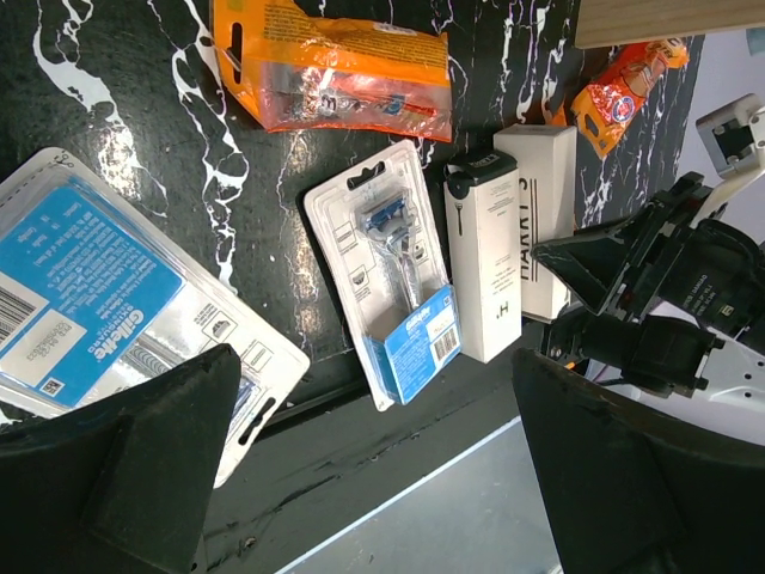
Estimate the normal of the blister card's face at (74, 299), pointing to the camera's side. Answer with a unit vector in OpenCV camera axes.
(0.62, 0.23, -0.75)

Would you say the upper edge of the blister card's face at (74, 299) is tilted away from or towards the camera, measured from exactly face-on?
Towards.

